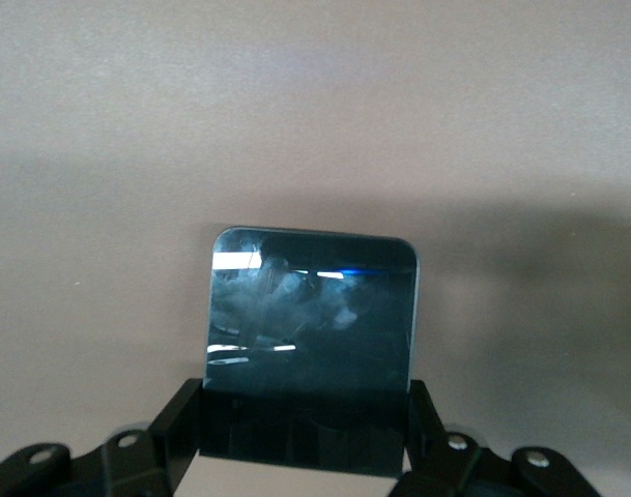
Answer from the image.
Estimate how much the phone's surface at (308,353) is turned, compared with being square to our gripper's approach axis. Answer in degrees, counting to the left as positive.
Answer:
3
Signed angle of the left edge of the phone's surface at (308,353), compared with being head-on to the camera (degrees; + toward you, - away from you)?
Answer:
-6
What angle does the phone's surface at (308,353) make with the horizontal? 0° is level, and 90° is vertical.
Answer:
13°
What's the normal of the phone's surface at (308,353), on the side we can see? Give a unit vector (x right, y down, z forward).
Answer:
x=-0.09, y=0.01, z=-1.00
